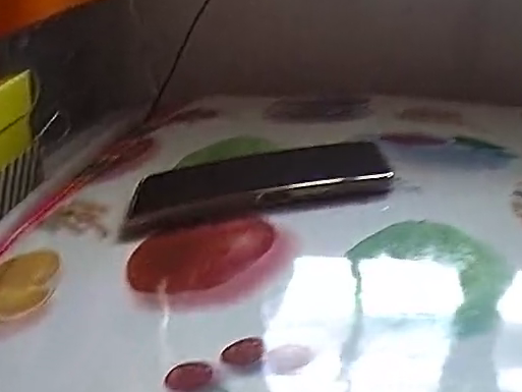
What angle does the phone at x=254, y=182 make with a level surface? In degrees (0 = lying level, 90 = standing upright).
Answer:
0°
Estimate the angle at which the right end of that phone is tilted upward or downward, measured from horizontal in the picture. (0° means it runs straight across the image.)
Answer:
10° up
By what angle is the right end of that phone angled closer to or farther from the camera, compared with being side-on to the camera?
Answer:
0°
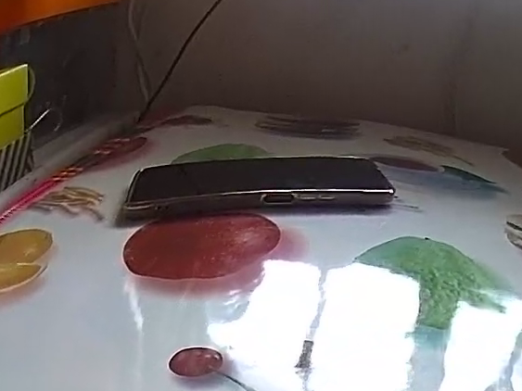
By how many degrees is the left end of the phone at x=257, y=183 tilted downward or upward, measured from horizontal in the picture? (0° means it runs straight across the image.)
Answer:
2° down
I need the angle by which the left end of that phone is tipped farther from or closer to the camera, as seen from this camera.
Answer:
3° closer
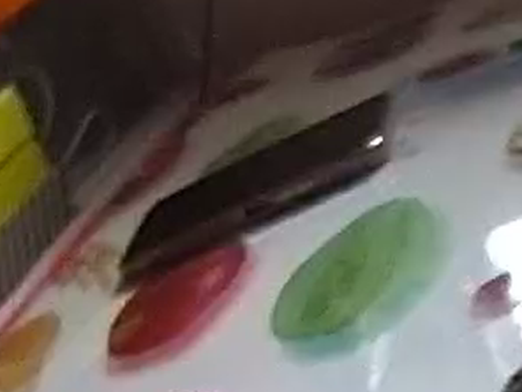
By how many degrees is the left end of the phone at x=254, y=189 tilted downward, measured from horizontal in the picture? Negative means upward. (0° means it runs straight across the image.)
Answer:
26
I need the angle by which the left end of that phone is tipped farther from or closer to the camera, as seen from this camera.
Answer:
21° farther
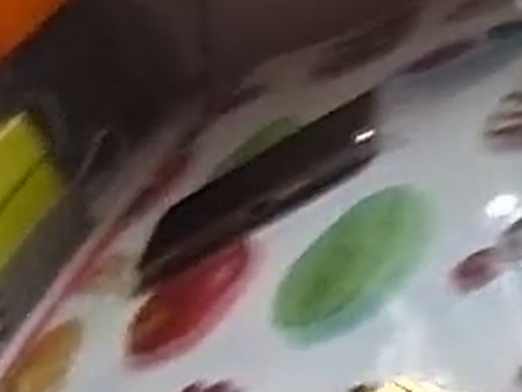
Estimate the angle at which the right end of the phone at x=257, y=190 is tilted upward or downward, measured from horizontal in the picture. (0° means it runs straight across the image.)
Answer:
30° up
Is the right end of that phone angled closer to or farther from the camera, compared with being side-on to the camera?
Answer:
closer
